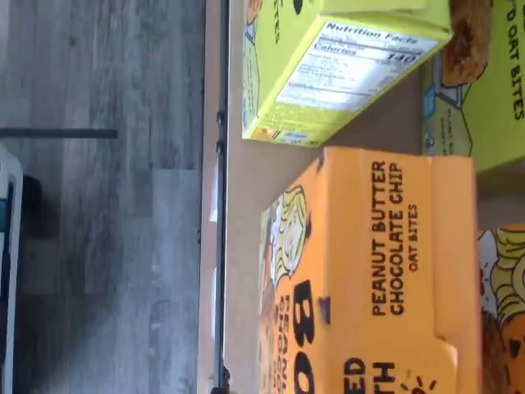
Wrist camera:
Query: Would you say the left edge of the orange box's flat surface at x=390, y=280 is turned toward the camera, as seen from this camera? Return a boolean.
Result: true
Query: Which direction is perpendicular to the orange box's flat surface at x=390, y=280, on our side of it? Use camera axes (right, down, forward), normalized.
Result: (0.14, -0.15, -0.98)
